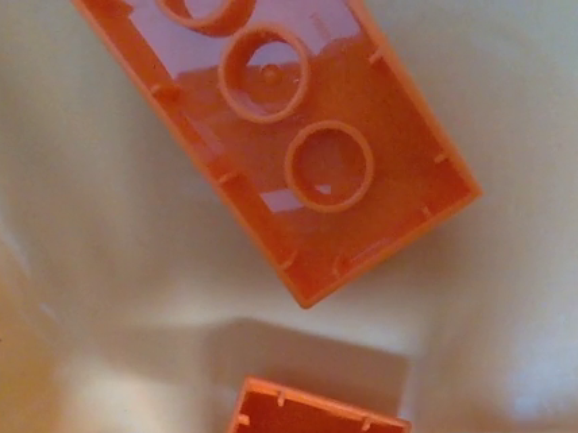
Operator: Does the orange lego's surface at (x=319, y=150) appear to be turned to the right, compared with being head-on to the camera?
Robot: No
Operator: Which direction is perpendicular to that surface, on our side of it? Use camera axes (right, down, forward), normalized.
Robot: [-0.23, 0.17, -0.96]
